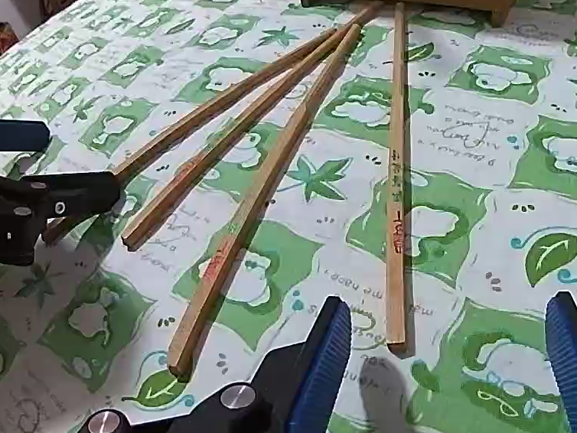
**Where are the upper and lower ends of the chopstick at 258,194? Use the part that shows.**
363,23 and 171,374

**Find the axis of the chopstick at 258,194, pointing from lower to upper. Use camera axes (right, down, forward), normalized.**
[0.37, -0.76, 0.53]

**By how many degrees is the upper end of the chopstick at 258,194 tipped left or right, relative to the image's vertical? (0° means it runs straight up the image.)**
Right by 29°.

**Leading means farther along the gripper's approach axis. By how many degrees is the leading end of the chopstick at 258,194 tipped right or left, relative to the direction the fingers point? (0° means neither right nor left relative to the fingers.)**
Right by 11°.

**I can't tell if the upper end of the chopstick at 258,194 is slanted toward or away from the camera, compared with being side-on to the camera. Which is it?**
Away.

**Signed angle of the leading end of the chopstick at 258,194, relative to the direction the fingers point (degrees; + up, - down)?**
32

